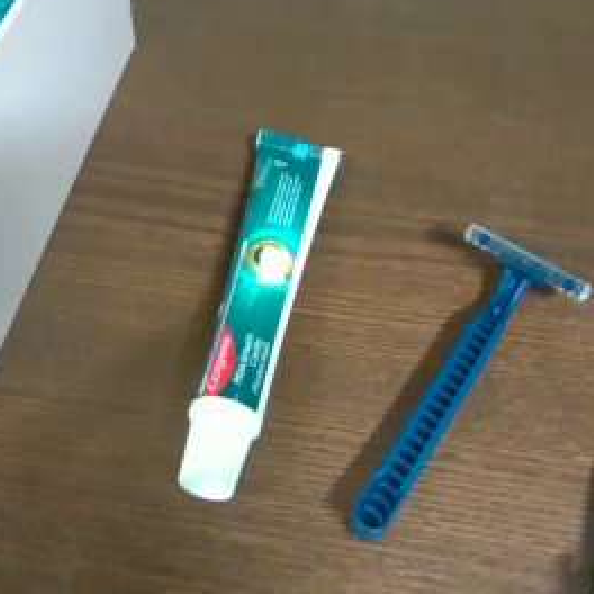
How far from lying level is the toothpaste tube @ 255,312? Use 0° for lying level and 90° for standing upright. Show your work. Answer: Ends: upper 304,140; lower 202,497
Axis, lower to upper (right, down, forward): (0.20, -0.79, 0.58)
Up: (0.08, -0.55, -0.83)
Result: 2 deg
